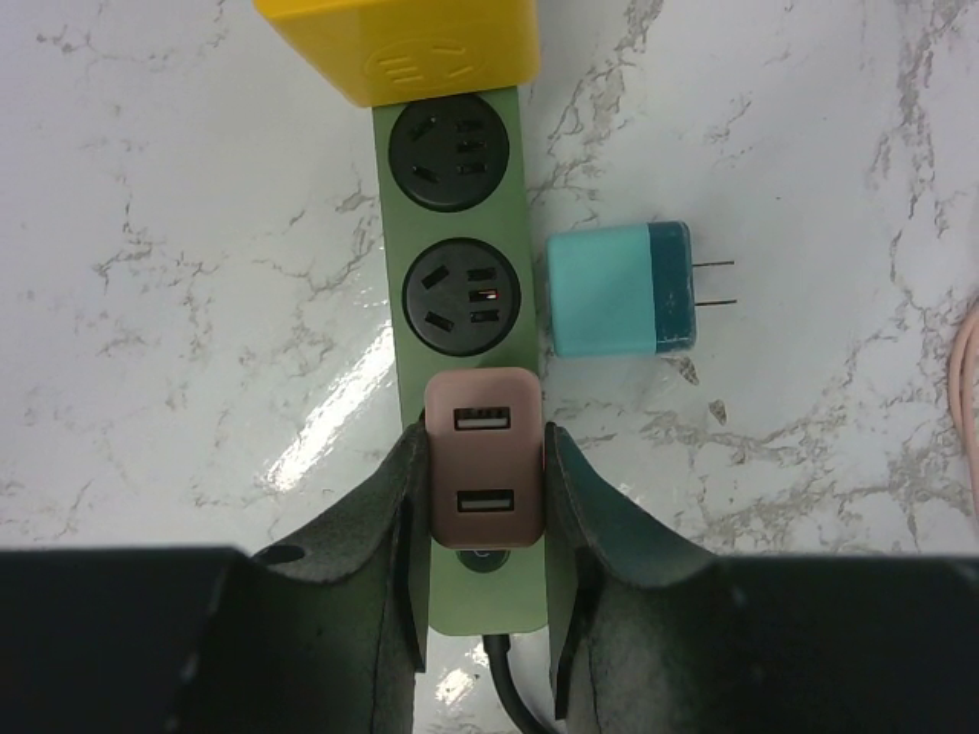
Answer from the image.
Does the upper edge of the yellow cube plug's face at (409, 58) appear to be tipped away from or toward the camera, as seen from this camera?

toward

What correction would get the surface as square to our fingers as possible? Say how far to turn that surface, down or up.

turn it 44 deg up

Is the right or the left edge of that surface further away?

right

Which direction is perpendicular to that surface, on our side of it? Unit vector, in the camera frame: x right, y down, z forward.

x=0.11, y=0.99, z=0.07

